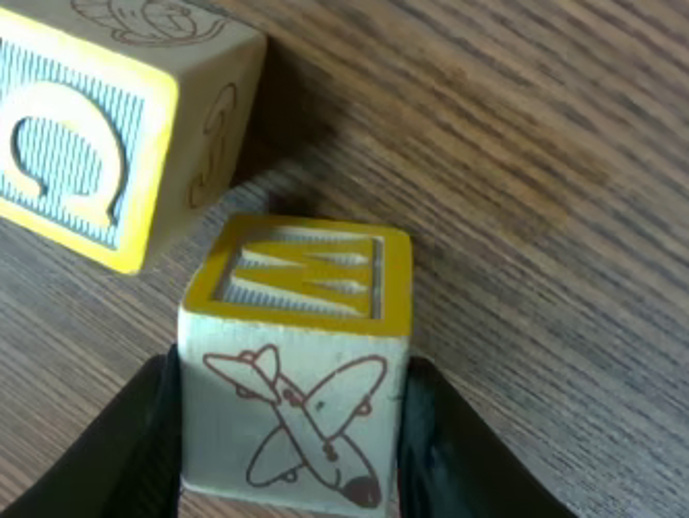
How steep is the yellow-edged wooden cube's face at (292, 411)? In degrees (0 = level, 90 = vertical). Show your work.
Normal (right, down, forward): x=-0.06, y=0.37, z=-0.93
Up: x=-0.25, y=0.47, z=-0.85
Result: 13°
